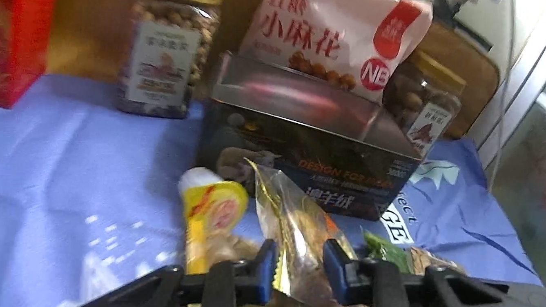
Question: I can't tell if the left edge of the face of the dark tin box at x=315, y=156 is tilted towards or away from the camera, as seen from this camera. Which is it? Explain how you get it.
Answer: Normal (right, down, forward): x=0.08, y=0.56, z=-0.82
Result: Towards

